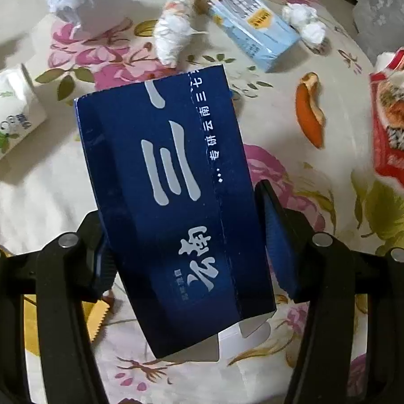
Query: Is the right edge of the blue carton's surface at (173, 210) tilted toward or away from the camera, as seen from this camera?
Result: Away
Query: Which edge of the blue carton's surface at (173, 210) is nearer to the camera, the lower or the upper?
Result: Upper
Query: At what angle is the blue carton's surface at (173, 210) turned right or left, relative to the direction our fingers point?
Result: Right by 16°
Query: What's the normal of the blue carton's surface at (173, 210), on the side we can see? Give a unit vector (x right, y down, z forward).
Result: [0.29, 0.16, -0.94]
